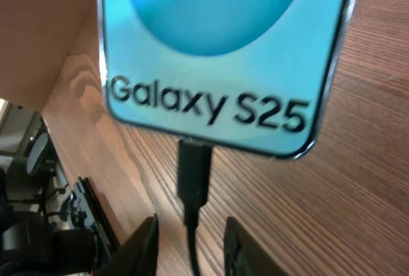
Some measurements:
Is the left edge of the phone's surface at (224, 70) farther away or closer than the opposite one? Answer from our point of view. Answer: Farther away.
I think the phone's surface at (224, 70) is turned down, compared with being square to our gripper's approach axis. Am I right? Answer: No.
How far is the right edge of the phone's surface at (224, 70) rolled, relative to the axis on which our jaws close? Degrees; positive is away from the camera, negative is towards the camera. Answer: -24
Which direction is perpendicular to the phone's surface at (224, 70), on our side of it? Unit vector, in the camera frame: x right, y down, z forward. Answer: (-0.37, 0.24, -0.90)
